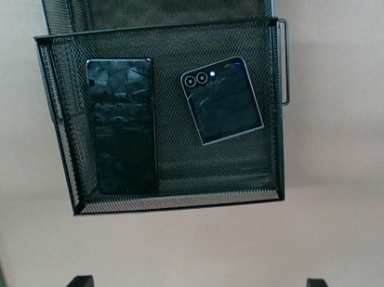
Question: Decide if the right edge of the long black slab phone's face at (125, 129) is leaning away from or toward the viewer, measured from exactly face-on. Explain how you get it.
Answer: Normal (right, down, forward): x=-0.09, y=0.24, z=-0.97
Result: Toward

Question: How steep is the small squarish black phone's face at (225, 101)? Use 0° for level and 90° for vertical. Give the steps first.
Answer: Normal (right, down, forward): x=-0.06, y=0.38, z=-0.92
Up: x=-0.09, y=0.25, z=-0.97
Result: 8 degrees

